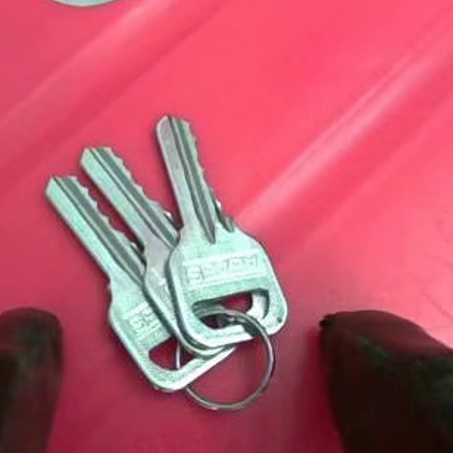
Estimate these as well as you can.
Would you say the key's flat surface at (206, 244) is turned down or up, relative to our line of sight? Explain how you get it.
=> Normal (right, down, forward): (0.11, -0.42, -0.90)
Result: Up.
